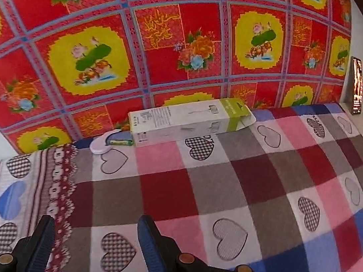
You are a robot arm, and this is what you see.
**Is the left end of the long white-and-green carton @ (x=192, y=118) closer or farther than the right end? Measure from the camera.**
Closer

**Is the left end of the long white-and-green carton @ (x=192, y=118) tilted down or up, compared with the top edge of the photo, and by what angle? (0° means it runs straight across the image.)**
Down by 7 degrees

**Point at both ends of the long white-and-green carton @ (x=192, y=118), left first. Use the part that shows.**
(x=130, y=127) and (x=254, y=111)

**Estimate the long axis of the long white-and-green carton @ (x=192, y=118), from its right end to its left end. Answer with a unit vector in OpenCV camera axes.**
x=-0.98, y=0.15, z=-0.16

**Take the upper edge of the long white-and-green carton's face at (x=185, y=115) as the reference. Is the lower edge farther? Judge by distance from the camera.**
No

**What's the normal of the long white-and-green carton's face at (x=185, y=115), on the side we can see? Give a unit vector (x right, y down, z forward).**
x=0.02, y=-0.64, z=-0.77

